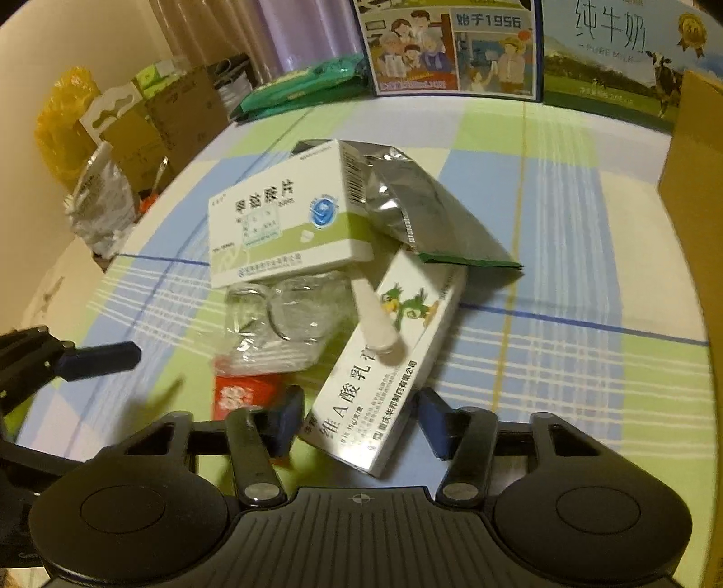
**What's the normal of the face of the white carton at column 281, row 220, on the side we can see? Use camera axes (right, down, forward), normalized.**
x=-0.47, y=0.00, z=-0.88

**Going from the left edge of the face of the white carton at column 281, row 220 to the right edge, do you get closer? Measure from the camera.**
yes

